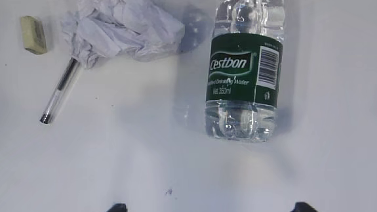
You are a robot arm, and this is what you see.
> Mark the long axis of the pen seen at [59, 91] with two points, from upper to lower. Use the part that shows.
[75, 59] and [43, 123]
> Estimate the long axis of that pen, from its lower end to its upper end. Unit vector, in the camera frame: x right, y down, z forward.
x=0.48, y=-0.88, z=0.00
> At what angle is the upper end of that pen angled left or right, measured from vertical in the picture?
right by 27 degrees
